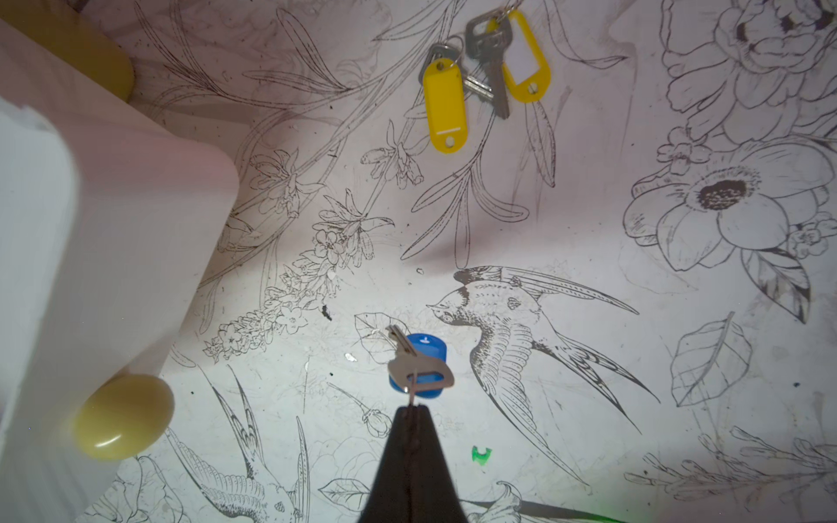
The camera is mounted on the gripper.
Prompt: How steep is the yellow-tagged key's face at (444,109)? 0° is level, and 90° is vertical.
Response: 4°.

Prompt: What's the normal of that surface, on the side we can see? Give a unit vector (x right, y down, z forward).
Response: (-0.11, 0.24, -0.97)

